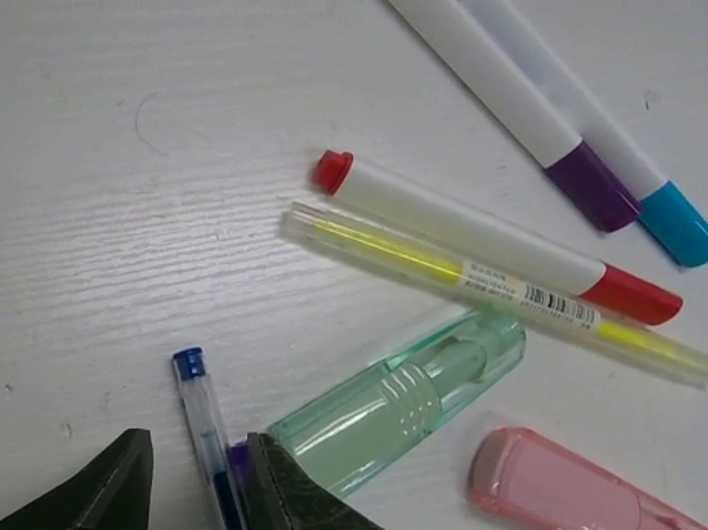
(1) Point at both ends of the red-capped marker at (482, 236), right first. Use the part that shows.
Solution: (674, 316) and (316, 167)
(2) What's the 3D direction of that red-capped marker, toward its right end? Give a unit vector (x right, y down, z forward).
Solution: x=0.89, y=0.37, z=0.26
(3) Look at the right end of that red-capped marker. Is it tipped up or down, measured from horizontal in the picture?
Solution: down
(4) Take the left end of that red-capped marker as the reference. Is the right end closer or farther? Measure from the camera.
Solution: farther
